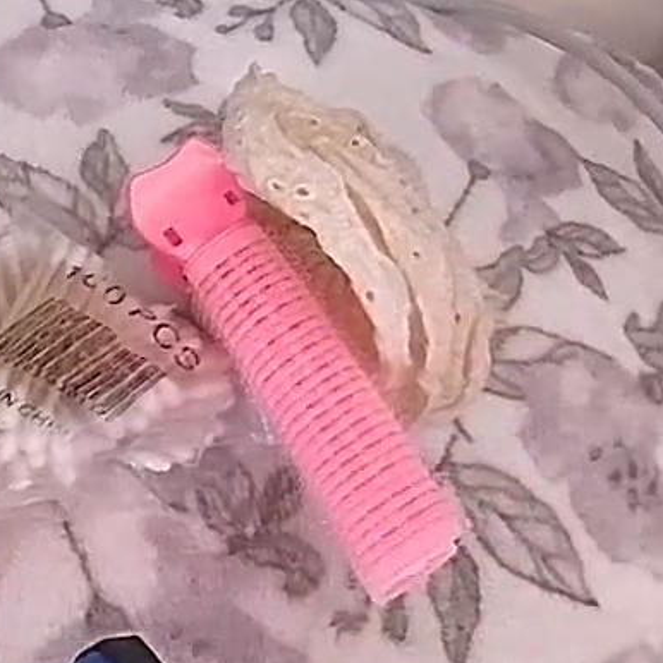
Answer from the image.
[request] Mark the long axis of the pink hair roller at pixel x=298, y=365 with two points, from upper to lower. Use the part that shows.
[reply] x=157, y=158 and x=419, y=583
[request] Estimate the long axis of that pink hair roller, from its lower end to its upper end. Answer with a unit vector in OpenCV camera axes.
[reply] (-0.54, -0.75, 0.39)
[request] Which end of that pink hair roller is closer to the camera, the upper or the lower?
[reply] lower
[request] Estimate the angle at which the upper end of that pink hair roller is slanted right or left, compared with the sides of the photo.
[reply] left by 32°
